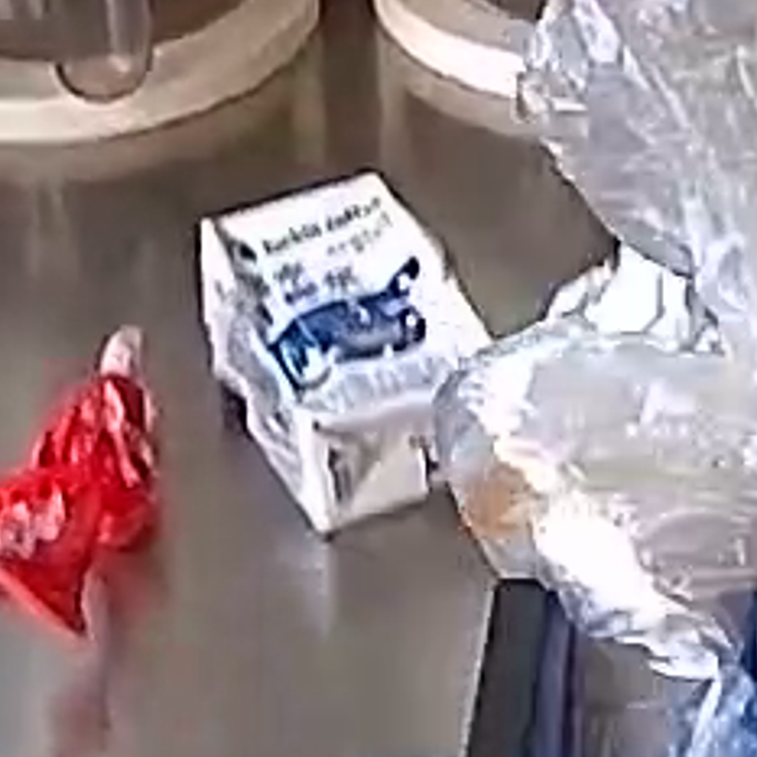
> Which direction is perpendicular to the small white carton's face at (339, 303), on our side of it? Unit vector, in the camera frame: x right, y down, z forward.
(-0.17, -0.71, -0.68)
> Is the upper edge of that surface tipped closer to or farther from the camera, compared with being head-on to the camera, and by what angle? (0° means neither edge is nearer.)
Farther by 48 degrees.
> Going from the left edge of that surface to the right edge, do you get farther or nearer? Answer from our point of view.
Nearer.
